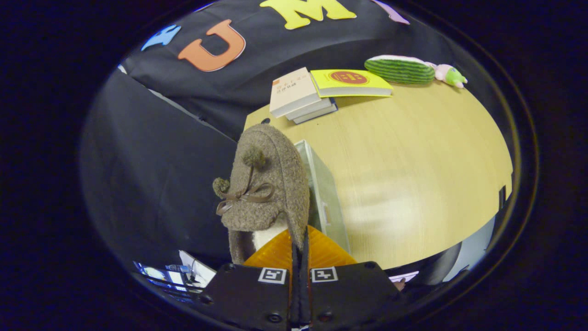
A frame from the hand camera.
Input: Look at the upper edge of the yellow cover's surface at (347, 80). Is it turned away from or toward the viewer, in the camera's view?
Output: away
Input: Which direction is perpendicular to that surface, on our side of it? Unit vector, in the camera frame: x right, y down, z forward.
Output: (-0.16, -0.46, -0.87)
